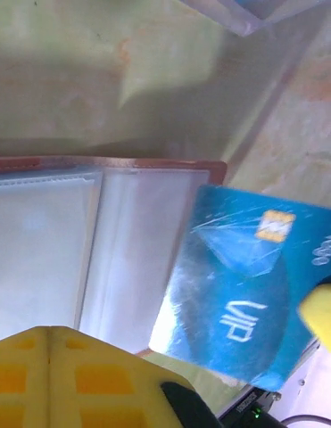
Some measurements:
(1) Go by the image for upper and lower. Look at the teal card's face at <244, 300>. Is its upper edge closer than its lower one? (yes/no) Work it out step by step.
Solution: Normal (right, down, forward): [-0.18, 0.15, -0.97]
Result: yes
